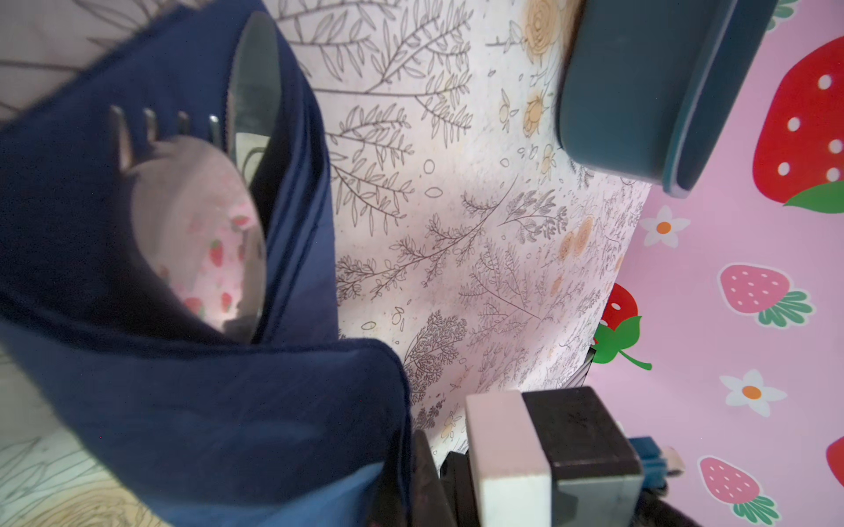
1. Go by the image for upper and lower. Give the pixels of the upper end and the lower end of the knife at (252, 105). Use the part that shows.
(264, 12) and (241, 184)
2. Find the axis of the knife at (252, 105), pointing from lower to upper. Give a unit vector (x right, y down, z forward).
x=0.28, y=-0.95, z=-0.16
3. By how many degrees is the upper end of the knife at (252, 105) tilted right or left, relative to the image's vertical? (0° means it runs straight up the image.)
8 degrees right.
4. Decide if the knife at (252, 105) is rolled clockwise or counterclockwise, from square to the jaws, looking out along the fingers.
Clockwise.
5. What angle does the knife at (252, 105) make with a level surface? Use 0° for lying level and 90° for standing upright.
1 degree.
